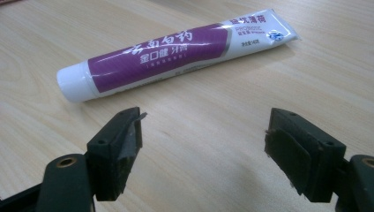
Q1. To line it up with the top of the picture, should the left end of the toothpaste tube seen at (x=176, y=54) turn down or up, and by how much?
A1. turn it 17° up

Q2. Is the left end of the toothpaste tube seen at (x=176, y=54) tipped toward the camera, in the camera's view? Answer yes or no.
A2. yes

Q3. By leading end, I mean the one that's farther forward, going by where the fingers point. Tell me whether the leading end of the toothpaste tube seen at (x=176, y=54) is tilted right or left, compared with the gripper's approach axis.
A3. right

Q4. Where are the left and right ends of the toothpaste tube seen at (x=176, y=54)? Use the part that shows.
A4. (x=61, y=89) and (x=295, y=18)

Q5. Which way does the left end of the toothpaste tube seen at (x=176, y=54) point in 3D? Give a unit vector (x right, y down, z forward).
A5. x=-0.92, y=0.33, z=-0.19

